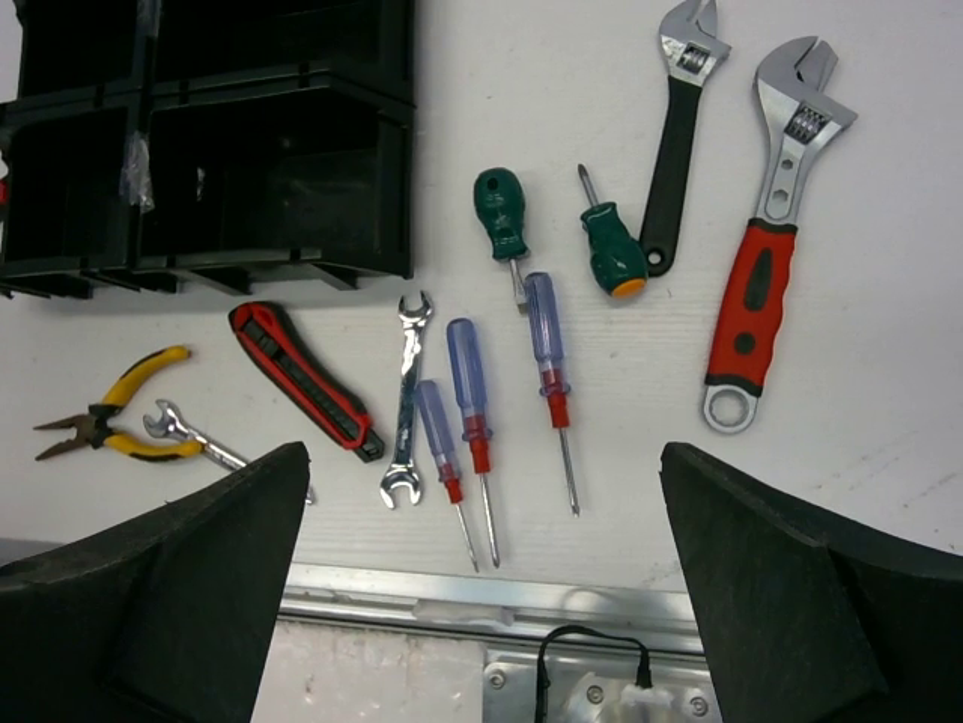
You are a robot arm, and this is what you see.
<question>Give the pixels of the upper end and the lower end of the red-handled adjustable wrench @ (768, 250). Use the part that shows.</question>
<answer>(823, 36) and (720, 431)</answer>
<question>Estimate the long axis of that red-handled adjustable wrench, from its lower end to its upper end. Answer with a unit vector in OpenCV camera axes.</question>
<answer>(0.29, -0.96, 0.07)</answer>
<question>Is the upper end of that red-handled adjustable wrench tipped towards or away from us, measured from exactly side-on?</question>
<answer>away</answer>
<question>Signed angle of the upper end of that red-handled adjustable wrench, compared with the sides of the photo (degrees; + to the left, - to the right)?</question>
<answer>-15</answer>
